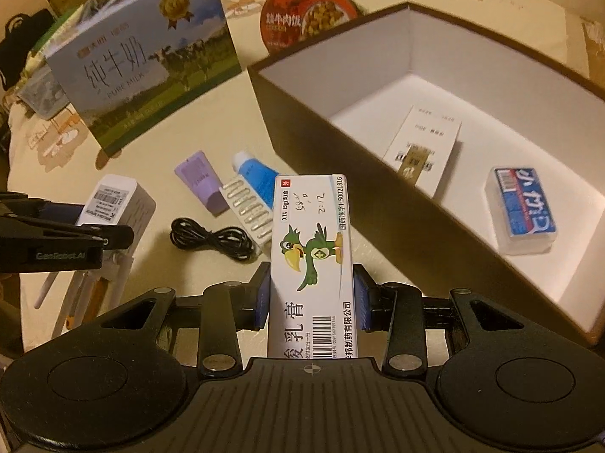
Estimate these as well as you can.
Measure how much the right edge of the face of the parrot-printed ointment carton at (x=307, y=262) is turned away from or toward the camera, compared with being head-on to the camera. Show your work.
Normal (right, down, forward): [-0.05, -0.43, -0.90]
Result: toward the camera by 2 deg
